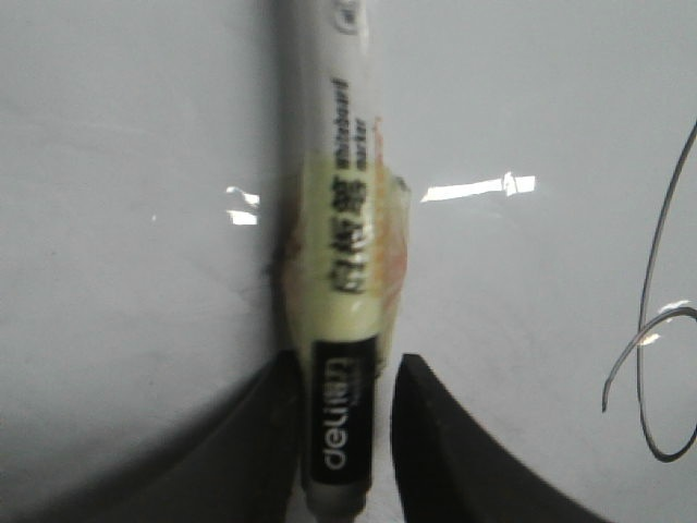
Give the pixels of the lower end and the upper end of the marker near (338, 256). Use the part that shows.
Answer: (338, 522) and (338, 0)
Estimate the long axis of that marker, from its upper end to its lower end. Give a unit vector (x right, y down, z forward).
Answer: (0.00, 0.99, 0.10)
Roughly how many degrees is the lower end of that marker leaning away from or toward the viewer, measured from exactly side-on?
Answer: away by 7 deg
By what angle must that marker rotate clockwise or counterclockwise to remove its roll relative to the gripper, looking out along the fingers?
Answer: turn it CW by 2 deg
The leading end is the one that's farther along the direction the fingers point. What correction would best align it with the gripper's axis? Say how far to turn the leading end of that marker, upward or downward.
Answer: turn it down by 73 deg
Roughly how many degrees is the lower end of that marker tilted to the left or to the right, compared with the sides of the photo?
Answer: 0 deg
